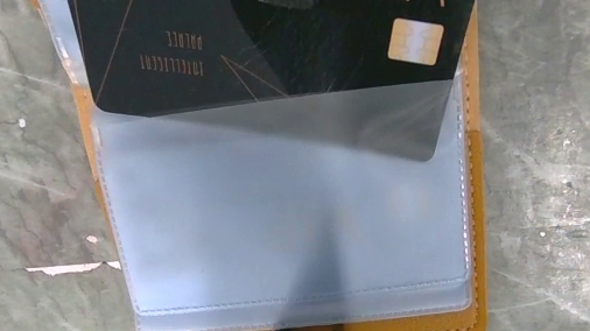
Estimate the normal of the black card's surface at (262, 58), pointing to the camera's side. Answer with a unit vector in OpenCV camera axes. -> x=-0.13, y=0.43, z=-0.90
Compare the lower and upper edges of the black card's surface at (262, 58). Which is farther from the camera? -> The lower edge.
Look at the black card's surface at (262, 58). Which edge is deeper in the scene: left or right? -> The left edge.
